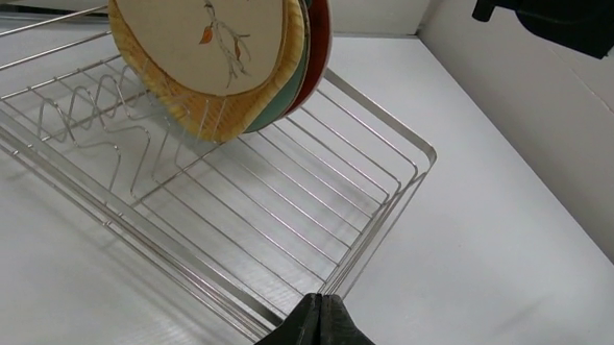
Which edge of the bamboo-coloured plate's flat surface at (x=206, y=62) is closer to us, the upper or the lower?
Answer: the upper edge
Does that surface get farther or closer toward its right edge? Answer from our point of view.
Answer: closer
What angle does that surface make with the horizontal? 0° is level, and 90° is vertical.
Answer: 85°
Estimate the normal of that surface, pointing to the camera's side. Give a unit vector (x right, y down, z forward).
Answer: [-0.41, 0.46, -0.79]
